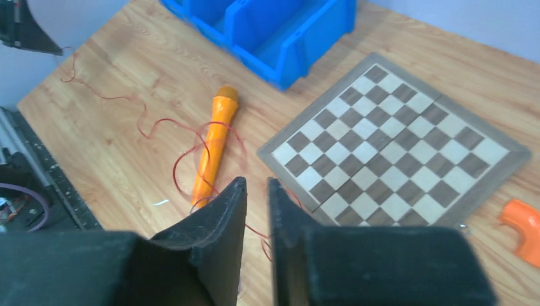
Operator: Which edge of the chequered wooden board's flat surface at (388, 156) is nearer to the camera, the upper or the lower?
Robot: Lower.
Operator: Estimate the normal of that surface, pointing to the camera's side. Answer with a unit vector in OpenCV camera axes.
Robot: x=-0.22, y=-0.38, z=-0.90
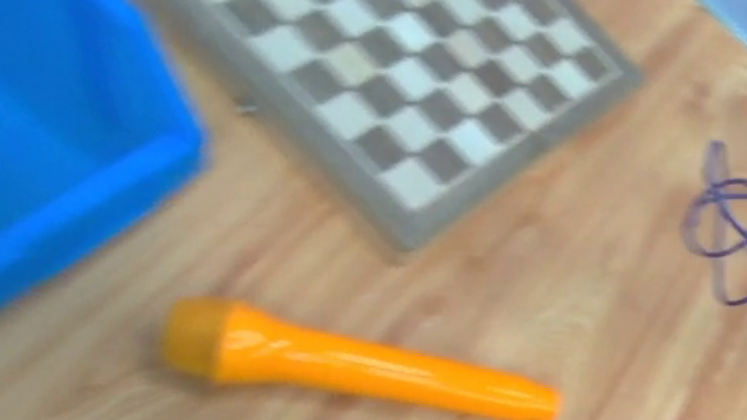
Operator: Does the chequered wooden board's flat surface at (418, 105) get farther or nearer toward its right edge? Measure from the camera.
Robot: Farther.
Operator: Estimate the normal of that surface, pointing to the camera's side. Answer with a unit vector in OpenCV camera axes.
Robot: x=0.17, y=-0.52, z=-0.84
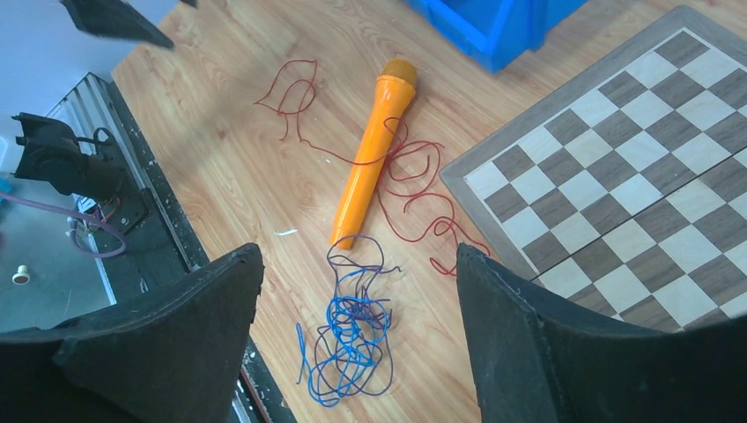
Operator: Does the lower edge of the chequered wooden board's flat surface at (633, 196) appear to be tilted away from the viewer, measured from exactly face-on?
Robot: No.
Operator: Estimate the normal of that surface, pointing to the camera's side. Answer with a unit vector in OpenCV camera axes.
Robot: x=-0.34, y=-0.29, z=-0.89
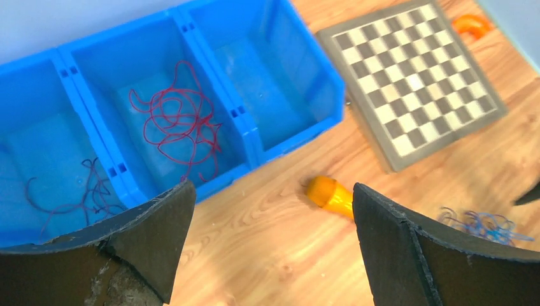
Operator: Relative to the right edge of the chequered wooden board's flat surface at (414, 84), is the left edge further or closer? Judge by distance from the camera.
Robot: Closer.
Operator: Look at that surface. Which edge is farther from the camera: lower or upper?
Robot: Upper.
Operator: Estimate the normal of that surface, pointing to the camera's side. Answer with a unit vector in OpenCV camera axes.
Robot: x=0.14, y=-0.25, z=-0.96
